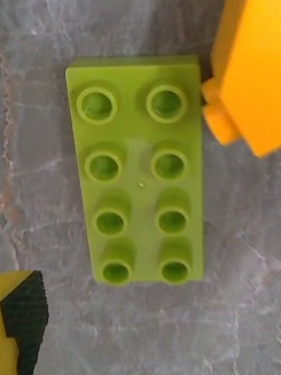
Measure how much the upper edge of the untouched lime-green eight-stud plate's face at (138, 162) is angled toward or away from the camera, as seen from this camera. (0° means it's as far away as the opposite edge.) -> Toward by 27 deg
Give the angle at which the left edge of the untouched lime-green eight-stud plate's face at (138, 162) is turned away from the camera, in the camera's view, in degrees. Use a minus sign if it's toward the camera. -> 7
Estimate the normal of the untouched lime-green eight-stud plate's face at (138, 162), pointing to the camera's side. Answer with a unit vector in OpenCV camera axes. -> [-0.10, 0.50, -0.86]
